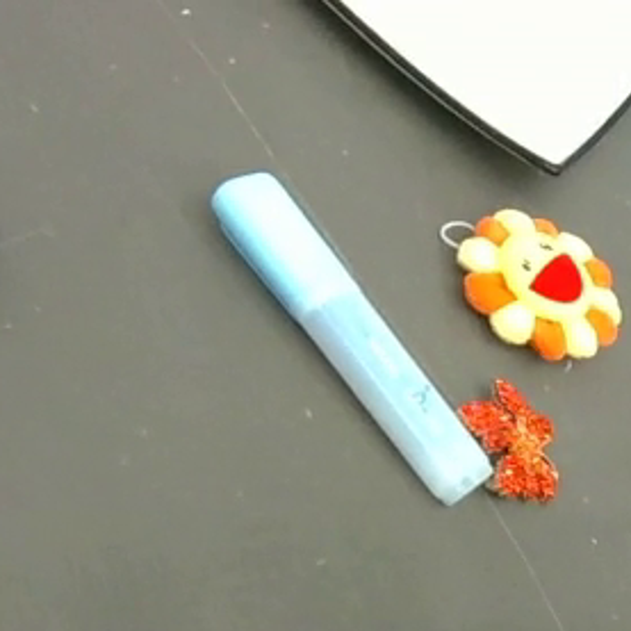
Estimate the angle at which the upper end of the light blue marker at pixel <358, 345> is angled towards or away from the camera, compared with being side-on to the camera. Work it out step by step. Ends: upper <230, 178>; lower <471, 492>
Axis, lower to upper (right, down, forward): (-0.58, -0.78, 0.25)
Result: 12° away from the camera
